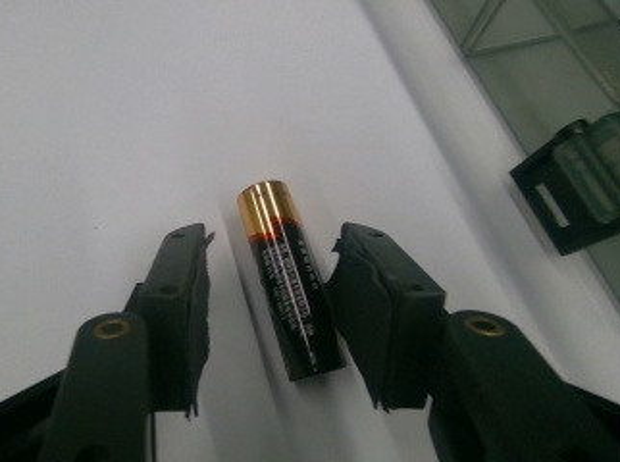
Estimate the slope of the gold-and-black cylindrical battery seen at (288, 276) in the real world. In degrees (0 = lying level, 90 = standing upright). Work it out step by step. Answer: Ends: upper (257, 184); lower (320, 373)
Axis, lower to upper (right, down, forward): (-0.33, -0.90, 0.28)
Up: (0.16, -0.37, -0.92)
Result: 1°.
